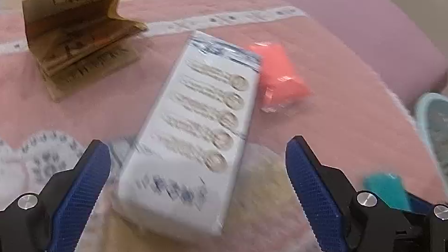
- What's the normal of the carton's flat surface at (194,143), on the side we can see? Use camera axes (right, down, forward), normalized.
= (0.27, -0.50, -0.82)
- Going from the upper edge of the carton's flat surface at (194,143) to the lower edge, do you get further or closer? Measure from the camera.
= closer
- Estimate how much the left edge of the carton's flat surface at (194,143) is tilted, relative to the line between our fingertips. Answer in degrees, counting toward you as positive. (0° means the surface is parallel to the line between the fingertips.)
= 11
